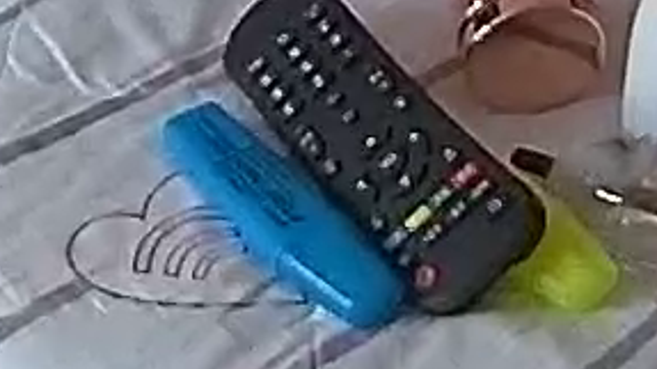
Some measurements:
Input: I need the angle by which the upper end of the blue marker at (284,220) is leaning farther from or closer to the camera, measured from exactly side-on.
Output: 40 degrees farther from the camera
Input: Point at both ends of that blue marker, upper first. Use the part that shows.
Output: (180,110) and (391,325)
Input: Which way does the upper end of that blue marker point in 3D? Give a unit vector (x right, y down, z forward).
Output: x=-0.54, y=-0.55, z=0.64
